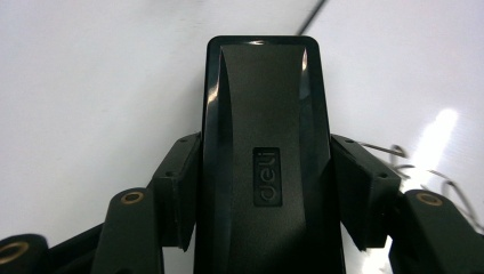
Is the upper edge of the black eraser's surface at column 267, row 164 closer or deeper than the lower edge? deeper
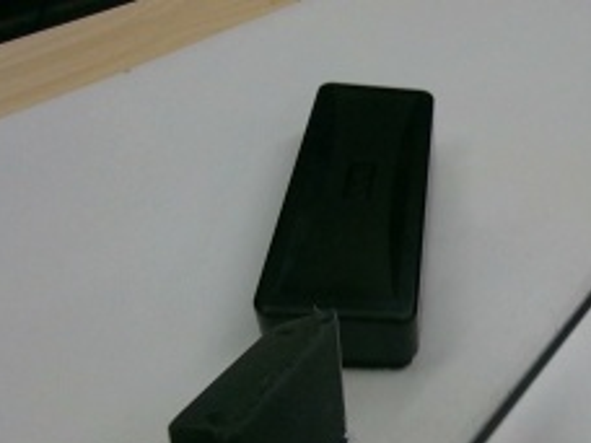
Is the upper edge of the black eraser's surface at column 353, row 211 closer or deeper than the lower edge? deeper
